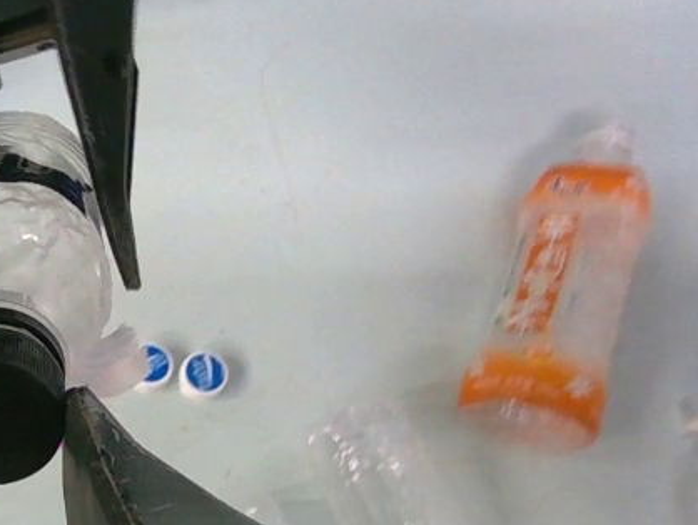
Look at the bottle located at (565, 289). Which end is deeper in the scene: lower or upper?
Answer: upper
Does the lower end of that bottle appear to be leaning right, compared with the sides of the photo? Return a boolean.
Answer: false
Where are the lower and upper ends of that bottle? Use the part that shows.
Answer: (523, 443) and (611, 124)
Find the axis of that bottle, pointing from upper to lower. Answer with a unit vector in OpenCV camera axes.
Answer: x=-0.27, y=0.83, z=-0.49
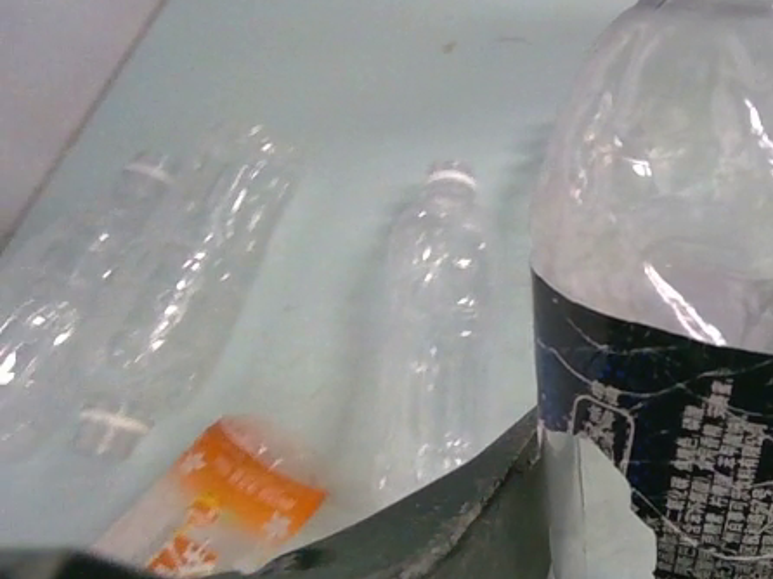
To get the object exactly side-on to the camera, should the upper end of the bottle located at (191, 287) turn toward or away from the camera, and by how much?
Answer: turn it 18° toward the camera
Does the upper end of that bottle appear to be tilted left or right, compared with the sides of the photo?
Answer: right
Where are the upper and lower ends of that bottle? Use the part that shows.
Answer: (271, 134) and (103, 456)
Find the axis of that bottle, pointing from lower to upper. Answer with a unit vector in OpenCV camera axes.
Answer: x=0.32, y=-0.87, z=0.37
